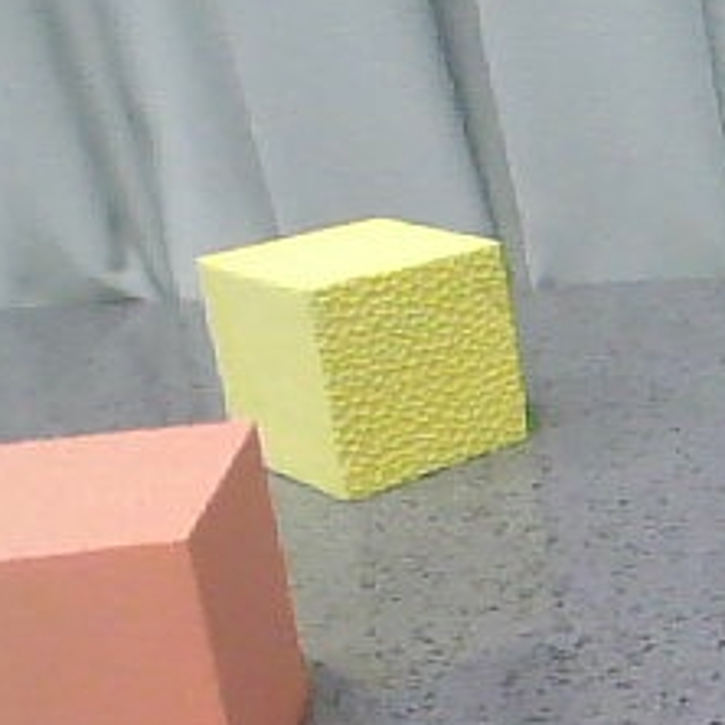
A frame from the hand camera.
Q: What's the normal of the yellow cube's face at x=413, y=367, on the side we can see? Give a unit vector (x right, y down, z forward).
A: (0.49, 0.16, -0.85)
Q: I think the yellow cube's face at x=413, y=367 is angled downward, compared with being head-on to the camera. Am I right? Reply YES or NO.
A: YES
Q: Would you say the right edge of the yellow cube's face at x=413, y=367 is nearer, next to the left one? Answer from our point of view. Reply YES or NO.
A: NO
